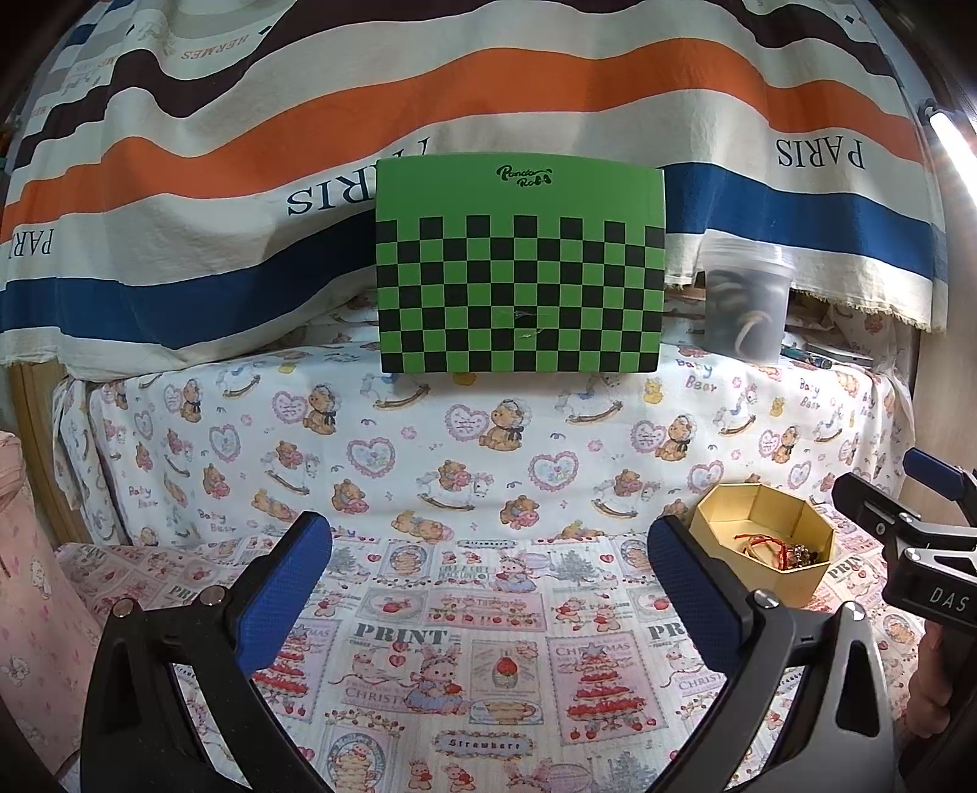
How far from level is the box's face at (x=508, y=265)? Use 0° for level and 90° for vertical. 86 deg.
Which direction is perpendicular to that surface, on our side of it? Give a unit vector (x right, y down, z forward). x=0.01, y=0.33, z=-0.95
